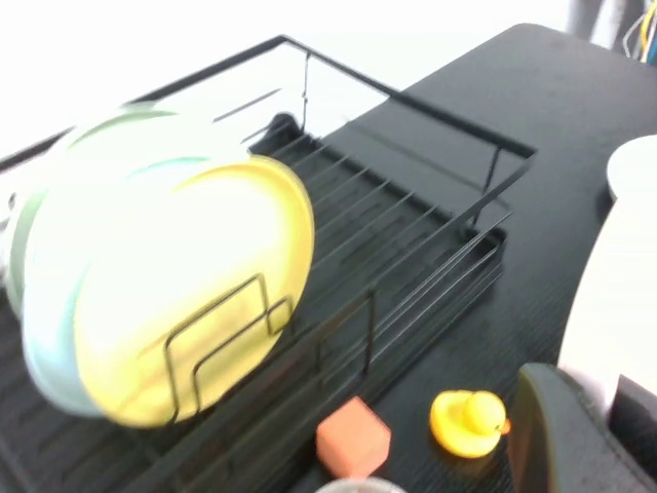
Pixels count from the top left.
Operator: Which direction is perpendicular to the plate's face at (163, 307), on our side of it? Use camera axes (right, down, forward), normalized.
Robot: x=0.68, y=0.22, z=-0.70
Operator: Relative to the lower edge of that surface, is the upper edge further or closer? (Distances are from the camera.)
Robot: Closer.
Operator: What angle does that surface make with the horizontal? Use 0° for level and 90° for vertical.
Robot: 73 deg.
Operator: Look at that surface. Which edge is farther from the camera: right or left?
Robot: Right.
